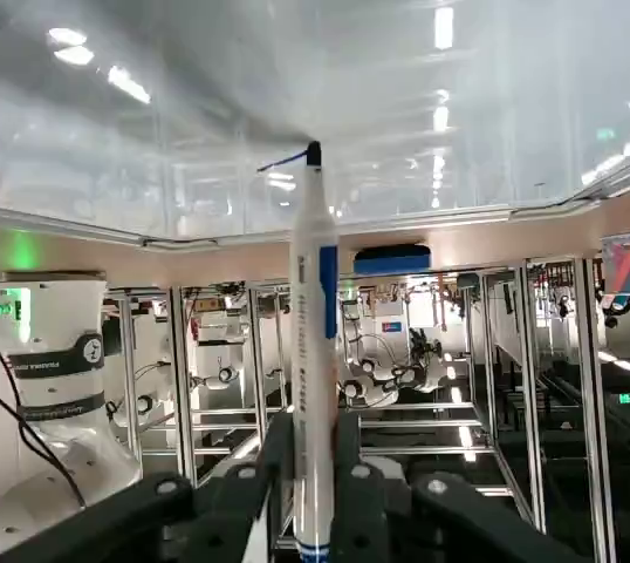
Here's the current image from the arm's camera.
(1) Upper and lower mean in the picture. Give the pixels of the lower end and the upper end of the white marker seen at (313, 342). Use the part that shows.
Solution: (312, 562) and (315, 142)
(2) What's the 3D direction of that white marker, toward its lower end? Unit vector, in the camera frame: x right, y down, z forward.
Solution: [-0.01, 1.00, 0.07]
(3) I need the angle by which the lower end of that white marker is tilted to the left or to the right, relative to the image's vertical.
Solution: 0°
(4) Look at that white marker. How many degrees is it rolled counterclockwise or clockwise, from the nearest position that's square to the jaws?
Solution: 1° CW
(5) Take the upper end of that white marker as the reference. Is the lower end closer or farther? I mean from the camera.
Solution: Farther
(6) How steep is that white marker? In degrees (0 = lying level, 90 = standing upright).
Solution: 82°
